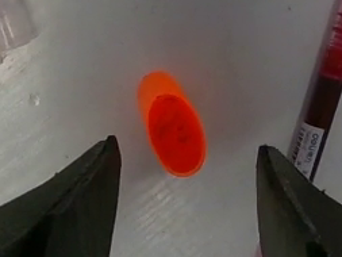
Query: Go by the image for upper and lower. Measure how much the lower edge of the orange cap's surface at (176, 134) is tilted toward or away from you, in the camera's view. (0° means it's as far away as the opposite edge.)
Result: 14 degrees away
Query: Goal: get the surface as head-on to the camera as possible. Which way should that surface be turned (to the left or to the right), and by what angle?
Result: turn it 5 degrees left
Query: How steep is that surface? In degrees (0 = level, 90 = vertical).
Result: 4 degrees
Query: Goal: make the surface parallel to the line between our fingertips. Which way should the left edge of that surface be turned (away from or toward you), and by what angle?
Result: turn it 9 degrees away from me
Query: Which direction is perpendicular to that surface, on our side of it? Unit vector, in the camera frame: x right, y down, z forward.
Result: x=0.08, y=0.23, z=-0.97
